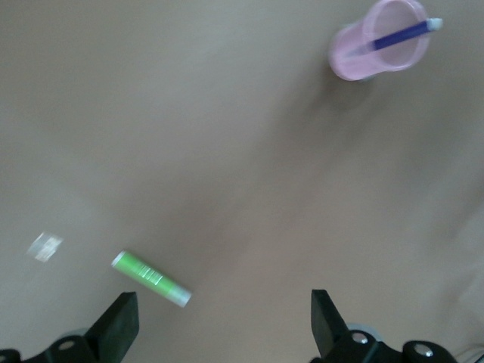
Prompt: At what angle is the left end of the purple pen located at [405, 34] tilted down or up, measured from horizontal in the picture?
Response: Down by 20 degrees.

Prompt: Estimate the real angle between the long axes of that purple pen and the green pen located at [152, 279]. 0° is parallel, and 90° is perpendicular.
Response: 62 degrees.

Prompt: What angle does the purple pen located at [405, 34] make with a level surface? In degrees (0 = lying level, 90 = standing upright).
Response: 31 degrees.

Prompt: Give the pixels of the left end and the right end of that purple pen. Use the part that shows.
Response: [372, 46] and [442, 21]

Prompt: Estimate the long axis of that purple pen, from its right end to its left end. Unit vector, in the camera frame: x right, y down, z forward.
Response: x=-0.90, y=0.20, z=0.39

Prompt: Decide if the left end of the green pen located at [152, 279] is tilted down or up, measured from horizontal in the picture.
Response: Up.

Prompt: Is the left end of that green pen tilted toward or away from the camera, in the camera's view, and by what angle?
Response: Toward by 10 degrees.

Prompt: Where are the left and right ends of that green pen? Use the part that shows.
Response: [116, 255] and [188, 302]

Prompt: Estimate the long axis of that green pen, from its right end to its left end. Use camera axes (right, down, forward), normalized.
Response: x=-0.76, y=-0.62, z=-0.22

